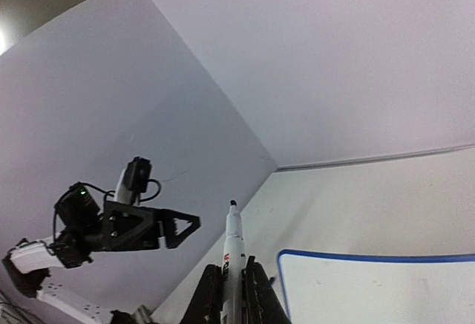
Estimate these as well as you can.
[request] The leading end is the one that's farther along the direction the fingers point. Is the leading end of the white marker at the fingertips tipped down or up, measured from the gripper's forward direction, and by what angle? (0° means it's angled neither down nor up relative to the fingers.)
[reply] down by 7°
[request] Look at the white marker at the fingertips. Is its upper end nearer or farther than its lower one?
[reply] farther
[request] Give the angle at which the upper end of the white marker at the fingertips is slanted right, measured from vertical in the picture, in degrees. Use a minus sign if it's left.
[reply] 1
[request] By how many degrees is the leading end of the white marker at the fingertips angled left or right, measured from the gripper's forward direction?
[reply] right by 1°
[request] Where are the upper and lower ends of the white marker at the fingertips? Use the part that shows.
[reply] (x=234, y=201) and (x=232, y=323)
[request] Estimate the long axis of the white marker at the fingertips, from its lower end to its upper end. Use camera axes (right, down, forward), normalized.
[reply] [0.00, -0.39, 0.92]
